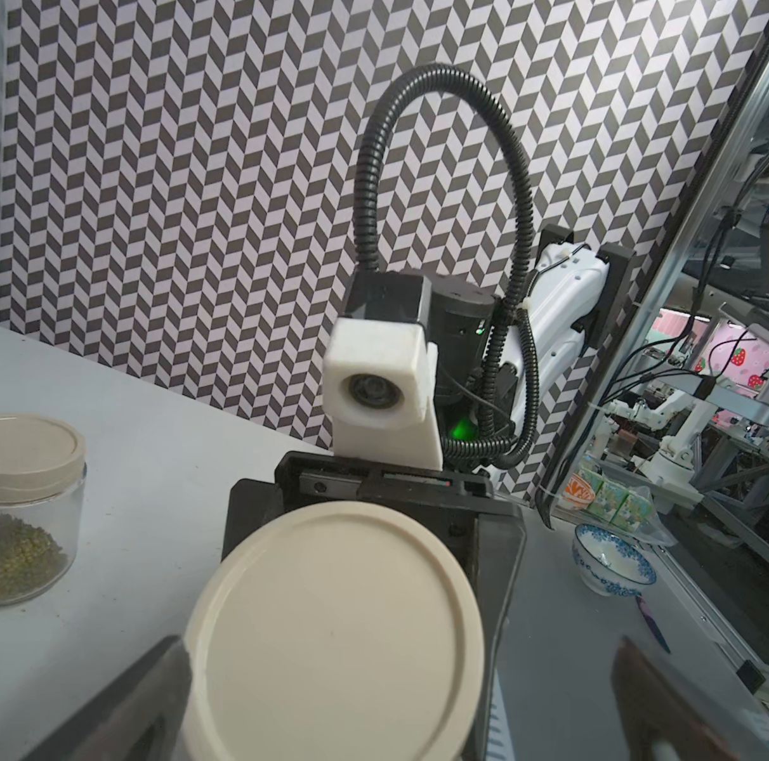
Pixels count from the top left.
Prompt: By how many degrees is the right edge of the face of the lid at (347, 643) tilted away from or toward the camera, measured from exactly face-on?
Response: 0°

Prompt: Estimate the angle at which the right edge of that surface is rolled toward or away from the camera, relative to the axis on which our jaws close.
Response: 3° away from the camera

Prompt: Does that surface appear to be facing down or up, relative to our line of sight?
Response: up

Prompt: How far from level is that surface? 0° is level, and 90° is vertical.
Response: 25°

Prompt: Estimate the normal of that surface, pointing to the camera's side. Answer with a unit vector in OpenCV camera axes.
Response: [0.06, -0.81, -0.59]

